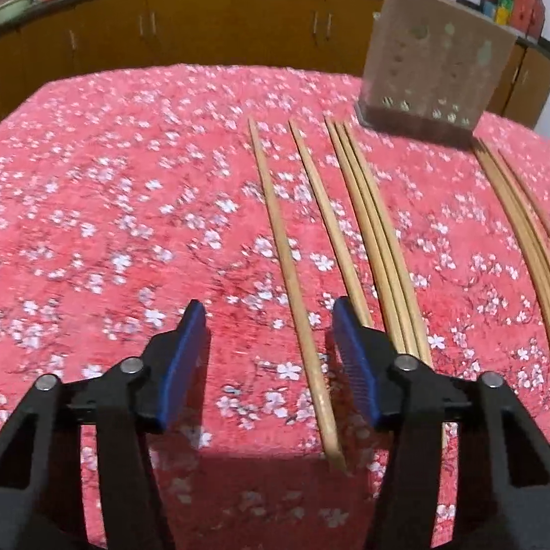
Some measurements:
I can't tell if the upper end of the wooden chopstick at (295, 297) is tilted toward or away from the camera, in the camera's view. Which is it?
Away from the camera.
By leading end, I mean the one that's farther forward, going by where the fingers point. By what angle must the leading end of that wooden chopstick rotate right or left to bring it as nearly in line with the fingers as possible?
Turn it 11° right.
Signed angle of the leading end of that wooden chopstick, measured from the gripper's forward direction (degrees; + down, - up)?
-33
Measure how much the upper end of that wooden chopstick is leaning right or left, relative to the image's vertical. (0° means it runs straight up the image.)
14° left.
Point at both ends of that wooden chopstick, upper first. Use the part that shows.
(250, 119) and (337, 472)
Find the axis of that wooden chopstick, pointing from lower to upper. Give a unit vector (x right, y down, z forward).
[-0.18, -0.83, 0.53]
